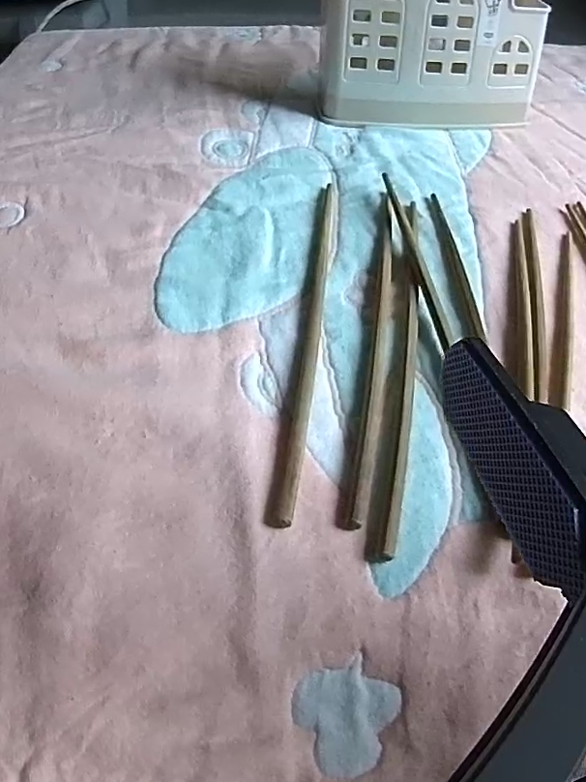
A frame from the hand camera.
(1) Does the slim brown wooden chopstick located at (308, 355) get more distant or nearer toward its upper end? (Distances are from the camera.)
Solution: More distant.
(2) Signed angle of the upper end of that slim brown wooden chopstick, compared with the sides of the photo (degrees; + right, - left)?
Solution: 9
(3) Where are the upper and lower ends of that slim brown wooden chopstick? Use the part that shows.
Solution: (331, 182) and (277, 526)
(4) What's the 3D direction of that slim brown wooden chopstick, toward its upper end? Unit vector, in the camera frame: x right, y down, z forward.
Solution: [0.13, -0.79, 0.61]
